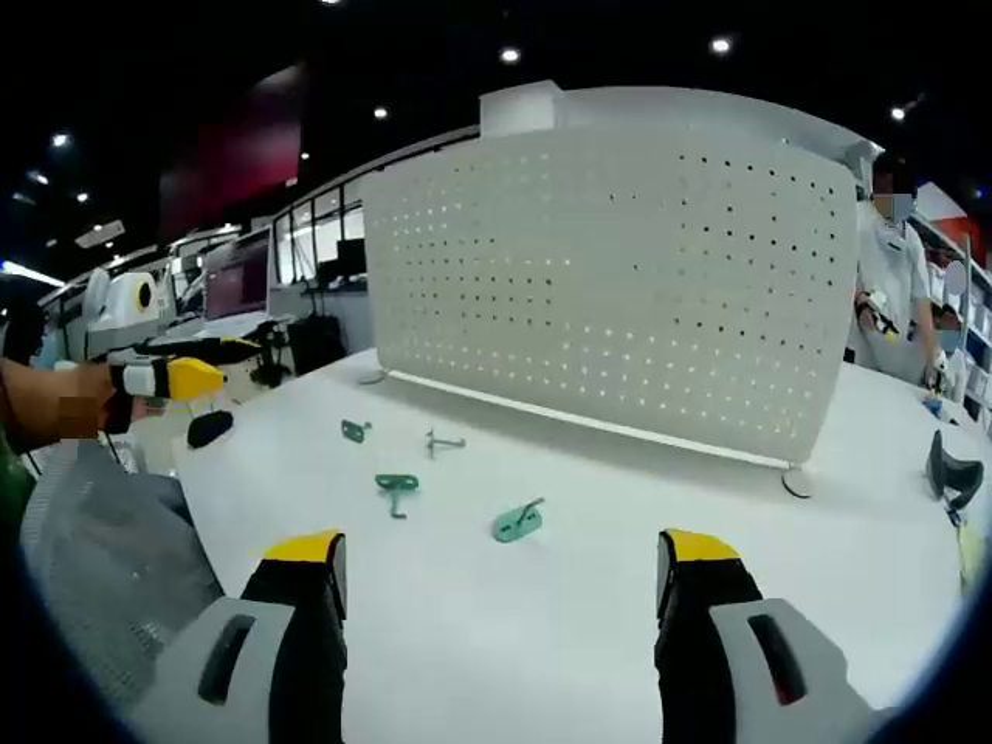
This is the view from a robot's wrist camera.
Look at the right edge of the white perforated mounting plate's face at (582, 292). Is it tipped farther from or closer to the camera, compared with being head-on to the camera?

Closer to the camera

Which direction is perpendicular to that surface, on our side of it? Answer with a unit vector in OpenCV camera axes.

[-0.52, 0.33, -0.79]

